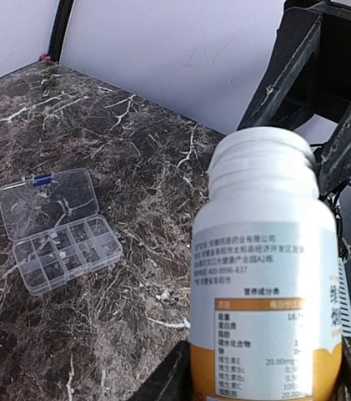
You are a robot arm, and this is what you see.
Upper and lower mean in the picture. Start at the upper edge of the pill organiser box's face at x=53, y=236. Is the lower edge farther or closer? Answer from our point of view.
closer
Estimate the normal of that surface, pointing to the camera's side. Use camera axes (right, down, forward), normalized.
x=0.28, y=-0.70, z=-0.66
